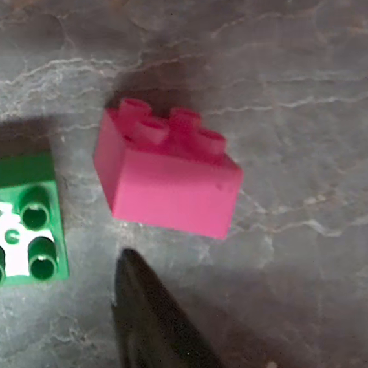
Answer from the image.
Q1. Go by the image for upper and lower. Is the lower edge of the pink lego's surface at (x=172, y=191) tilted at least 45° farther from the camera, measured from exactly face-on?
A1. No

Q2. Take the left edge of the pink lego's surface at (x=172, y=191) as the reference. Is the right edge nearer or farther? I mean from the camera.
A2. Farther

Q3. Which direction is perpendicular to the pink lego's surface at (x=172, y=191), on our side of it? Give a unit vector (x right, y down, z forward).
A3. x=0.29, y=0.46, z=-0.84

